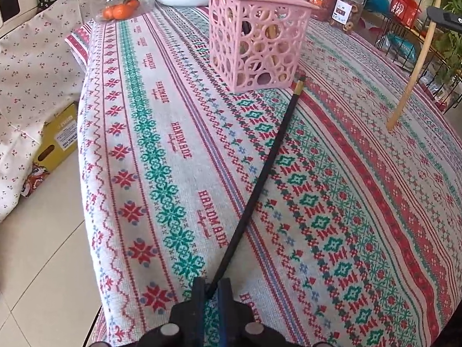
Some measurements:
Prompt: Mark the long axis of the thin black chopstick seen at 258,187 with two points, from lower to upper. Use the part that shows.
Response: 207,299 and 303,75

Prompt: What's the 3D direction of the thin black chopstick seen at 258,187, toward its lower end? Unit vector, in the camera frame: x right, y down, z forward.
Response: [-0.39, 0.74, -0.55]

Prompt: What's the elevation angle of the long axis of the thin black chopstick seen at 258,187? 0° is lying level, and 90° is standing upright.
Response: 1°

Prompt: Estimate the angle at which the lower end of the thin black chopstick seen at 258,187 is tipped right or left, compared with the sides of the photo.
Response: left by 23°

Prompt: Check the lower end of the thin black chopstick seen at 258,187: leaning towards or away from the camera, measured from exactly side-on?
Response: towards

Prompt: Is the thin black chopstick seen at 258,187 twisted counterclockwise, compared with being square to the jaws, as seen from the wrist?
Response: no

